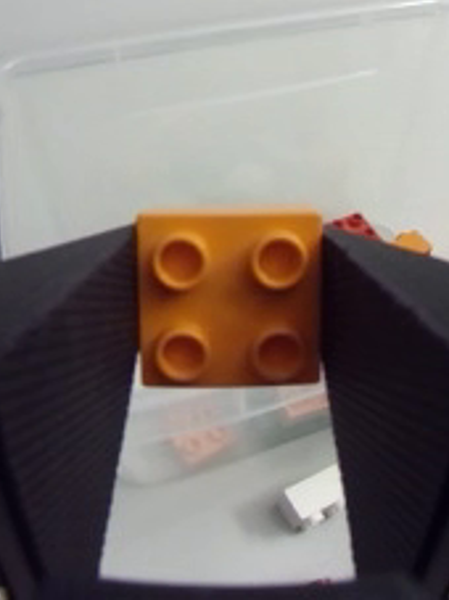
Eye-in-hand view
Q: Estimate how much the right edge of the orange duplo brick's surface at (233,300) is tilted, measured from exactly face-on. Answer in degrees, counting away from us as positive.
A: 1
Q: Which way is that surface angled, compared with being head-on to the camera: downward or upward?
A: down
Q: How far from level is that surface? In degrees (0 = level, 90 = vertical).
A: 47°
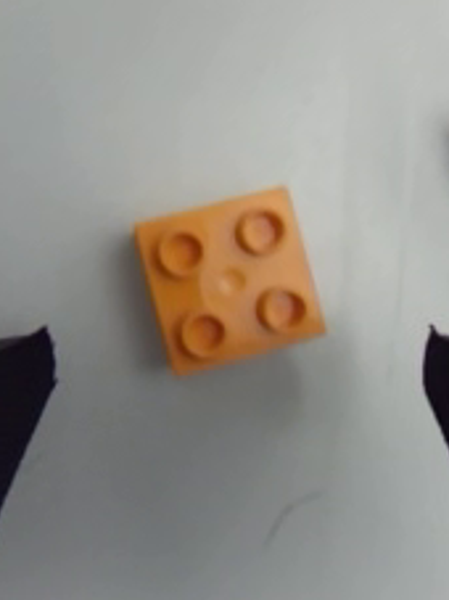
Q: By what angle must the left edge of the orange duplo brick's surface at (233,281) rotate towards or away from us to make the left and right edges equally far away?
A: turn it away from us by 7°
